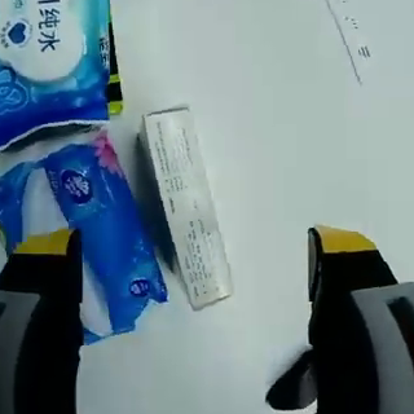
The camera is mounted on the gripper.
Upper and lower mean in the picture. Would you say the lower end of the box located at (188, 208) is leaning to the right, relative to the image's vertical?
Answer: Yes
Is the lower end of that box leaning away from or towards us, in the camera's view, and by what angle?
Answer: Away from us by 11 deg
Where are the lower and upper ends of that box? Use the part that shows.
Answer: (215, 304) and (164, 110)
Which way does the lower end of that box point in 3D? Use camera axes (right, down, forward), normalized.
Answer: [0.24, 0.95, 0.18]
